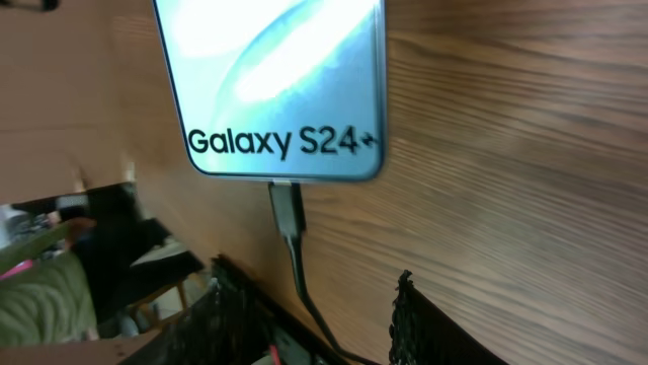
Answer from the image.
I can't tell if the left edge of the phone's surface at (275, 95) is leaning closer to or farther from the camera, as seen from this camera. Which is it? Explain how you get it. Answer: Normal (right, down, forward): x=-0.35, y=0.35, z=-0.87
Result: Farther.
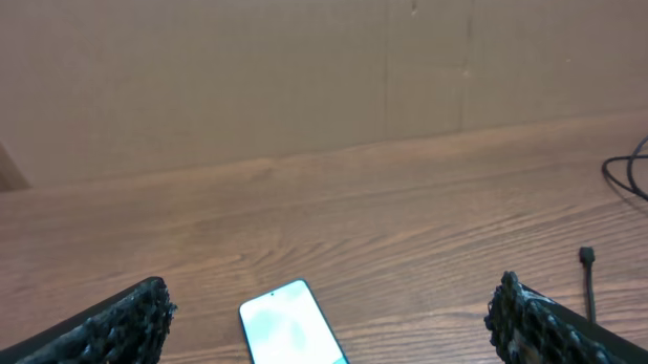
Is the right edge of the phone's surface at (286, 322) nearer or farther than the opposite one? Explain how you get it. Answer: Normal (right, down, forward): x=-0.13, y=-0.83, z=-0.54
Result: Nearer.
